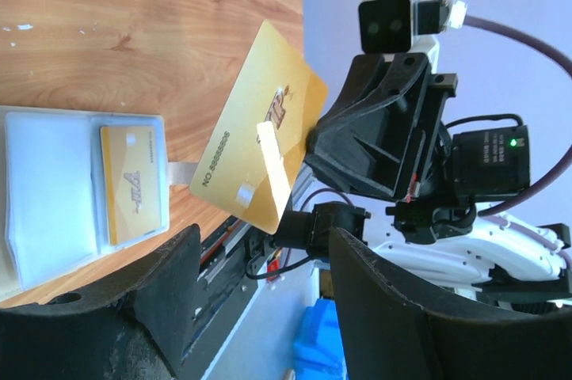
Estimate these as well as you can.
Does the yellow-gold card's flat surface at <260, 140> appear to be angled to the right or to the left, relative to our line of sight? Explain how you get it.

Normal (right, down, forward): [0.69, 0.08, -0.72]
Result: Right.

